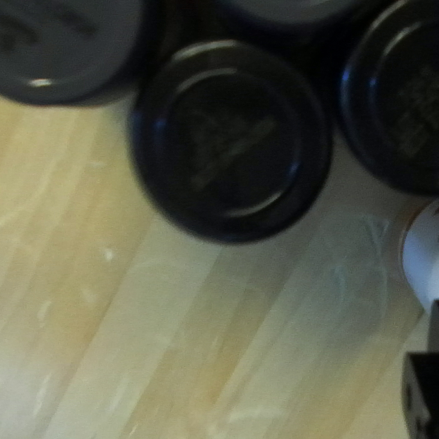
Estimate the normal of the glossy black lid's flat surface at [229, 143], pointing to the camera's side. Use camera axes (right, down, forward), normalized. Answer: x=-0.04, y=0.21, z=-0.98
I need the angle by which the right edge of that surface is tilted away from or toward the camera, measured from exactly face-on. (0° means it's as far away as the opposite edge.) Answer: 2° toward the camera
